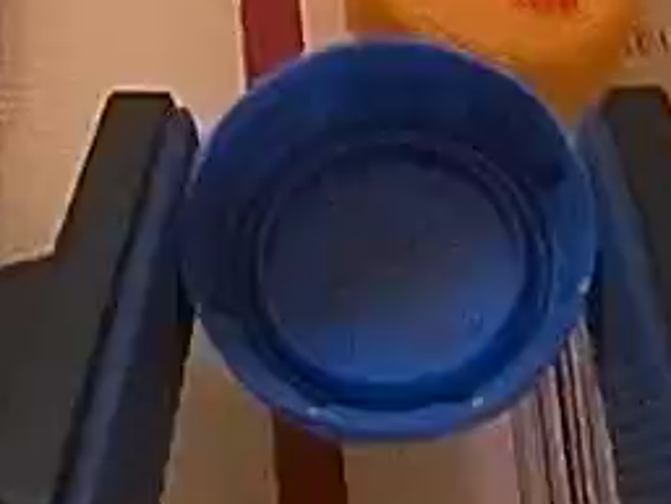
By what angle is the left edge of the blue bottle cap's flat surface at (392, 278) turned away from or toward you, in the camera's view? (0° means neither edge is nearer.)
1 deg away
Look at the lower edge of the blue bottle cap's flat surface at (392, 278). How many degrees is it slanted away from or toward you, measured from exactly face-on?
7 deg toward
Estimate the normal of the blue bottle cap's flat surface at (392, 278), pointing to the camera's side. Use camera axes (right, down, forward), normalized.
(-0.05, -0.13, -0.99)
